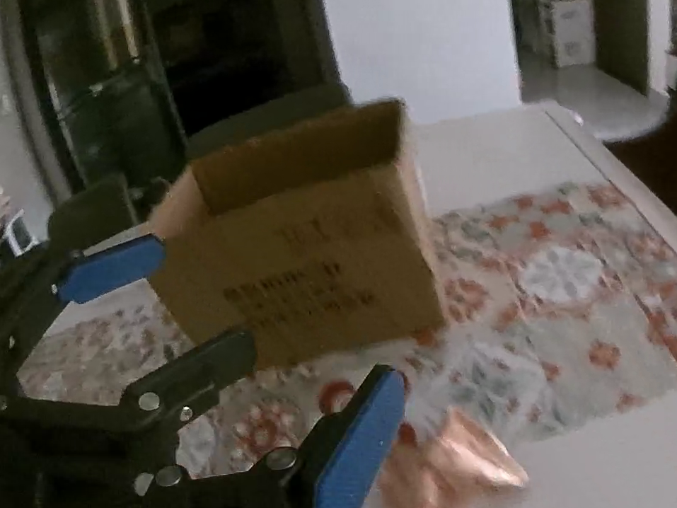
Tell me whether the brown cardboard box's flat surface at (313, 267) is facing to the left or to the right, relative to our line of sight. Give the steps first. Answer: Normal (right, down, forward): (-0.09, 0.61, -0.79)
Result: to the left
